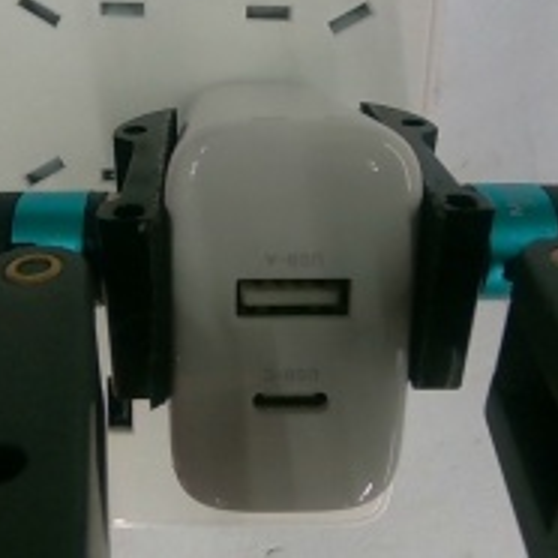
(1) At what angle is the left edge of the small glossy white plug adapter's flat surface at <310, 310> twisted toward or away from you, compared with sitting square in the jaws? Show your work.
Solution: Normal (right, down, forward): x=0.10, y=0.37, z=-0.92
Line between the fingertips: x=0.99, y=0.00, z=0.10
Result: 0°
